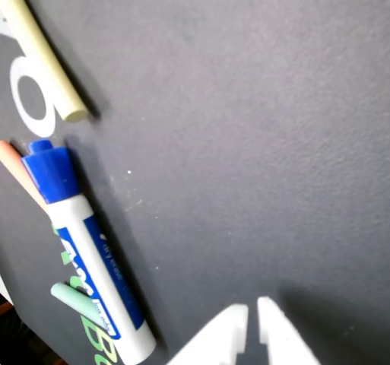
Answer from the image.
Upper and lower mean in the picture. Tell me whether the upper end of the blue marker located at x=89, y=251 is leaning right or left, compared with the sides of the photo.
left

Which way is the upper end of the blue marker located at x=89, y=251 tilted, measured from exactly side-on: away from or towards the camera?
towards the camera

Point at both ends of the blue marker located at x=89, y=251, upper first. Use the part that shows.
x=38, y=140 and x=141, y=361

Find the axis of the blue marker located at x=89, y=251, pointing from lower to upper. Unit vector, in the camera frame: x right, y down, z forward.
(-0.33, -0.94, -0.12)

